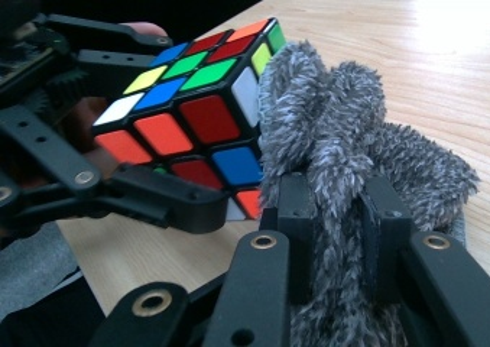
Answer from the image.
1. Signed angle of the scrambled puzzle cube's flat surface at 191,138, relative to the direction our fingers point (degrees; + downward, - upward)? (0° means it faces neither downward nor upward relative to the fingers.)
26
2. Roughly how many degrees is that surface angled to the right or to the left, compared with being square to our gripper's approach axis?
9° to the left.
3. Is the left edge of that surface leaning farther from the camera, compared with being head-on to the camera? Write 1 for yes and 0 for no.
1
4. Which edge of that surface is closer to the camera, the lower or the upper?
The upper edge.
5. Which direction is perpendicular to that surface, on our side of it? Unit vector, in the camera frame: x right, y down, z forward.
x=-0.27, y=0.69, z=-0.67
